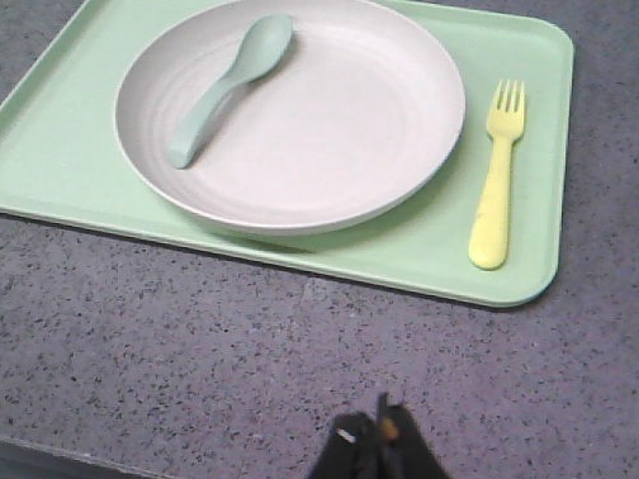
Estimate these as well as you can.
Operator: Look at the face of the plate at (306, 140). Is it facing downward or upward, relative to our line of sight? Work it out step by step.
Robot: Normal (right, down, forward): x=-0.04, y=-0.59, z=-0.80
Result: upward
